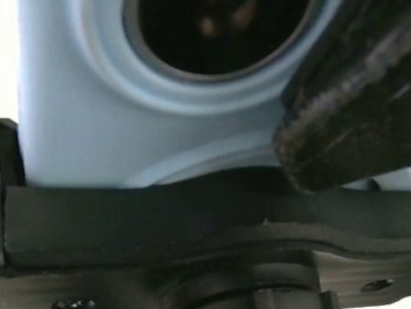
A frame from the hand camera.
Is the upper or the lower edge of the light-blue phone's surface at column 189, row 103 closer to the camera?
the upper edge

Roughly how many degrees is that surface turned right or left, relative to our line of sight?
right by 8 degrees

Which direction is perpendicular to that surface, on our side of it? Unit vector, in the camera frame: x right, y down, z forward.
[0.13, 0.73, -0.67]

